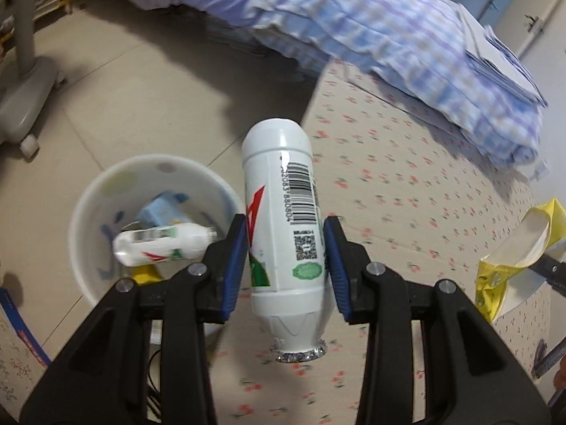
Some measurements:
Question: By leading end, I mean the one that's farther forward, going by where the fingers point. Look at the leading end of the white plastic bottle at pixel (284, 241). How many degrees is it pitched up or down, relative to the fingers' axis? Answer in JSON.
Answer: {"direction": "up", "degrees": 51}

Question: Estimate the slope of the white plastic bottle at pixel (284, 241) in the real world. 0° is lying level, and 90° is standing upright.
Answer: 8 deg.

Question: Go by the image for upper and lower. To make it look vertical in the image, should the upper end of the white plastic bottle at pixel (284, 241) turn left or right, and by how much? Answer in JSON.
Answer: {"turn": "right", "degrees": 5}

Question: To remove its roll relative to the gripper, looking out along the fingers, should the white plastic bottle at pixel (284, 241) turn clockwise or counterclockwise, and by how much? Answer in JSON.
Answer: {"turn": "clockwise", "degrees": 6}

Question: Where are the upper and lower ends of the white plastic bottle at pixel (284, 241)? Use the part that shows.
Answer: (274, 118) and (296, 362)

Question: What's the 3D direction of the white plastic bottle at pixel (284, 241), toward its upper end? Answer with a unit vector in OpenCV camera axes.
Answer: x=-0.08, y=-0.97, z=0.21

